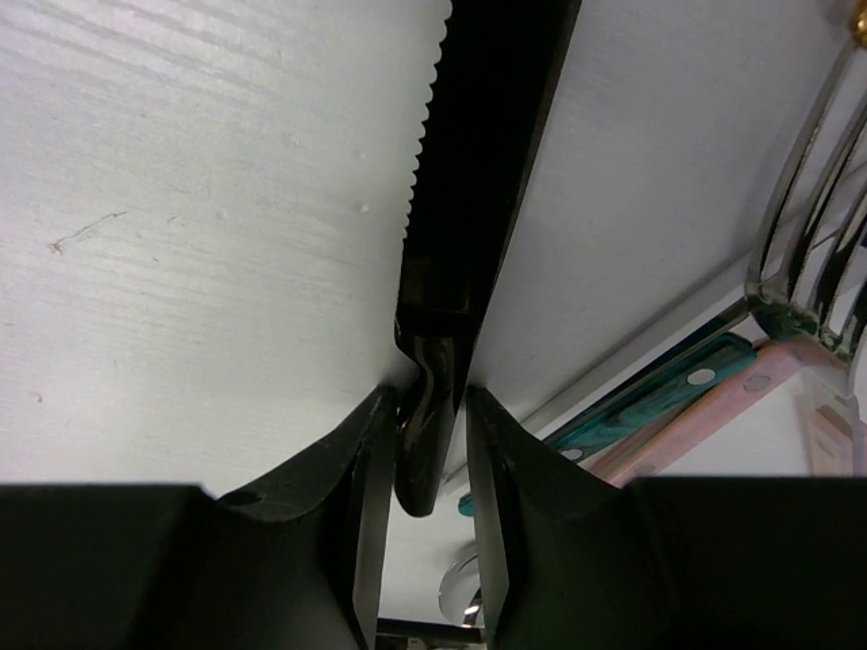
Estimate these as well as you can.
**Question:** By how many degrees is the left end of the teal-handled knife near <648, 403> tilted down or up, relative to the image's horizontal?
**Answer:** down by 30°

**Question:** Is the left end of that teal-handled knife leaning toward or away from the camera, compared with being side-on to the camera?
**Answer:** away

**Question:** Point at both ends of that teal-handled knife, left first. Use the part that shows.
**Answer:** <555, 457> and <750, 343>

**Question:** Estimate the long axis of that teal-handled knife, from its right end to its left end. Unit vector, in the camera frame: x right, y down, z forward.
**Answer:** x=-0.52, y=0.55, z=0.65

